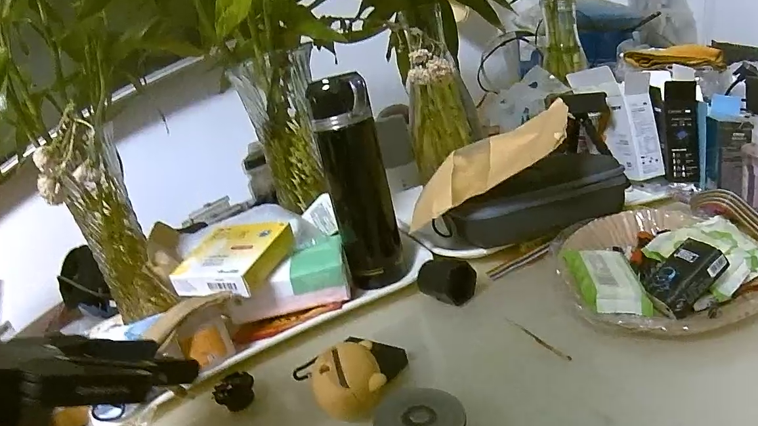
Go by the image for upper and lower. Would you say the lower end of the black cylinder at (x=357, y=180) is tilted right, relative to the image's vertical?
yes
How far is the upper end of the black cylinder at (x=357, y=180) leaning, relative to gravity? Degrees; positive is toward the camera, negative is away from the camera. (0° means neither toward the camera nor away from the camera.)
0
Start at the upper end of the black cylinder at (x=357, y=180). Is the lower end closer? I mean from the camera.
no
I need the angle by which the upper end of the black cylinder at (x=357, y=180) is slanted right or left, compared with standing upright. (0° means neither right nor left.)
right by 2 degrees
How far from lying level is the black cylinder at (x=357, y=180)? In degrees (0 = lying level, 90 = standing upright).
88 degrees
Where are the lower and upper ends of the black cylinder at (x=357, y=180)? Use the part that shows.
(x=382, y=286) and (x=334, y=76)
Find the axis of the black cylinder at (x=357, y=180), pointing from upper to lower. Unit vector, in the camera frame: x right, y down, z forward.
[0.21, 0.93, 0.31]
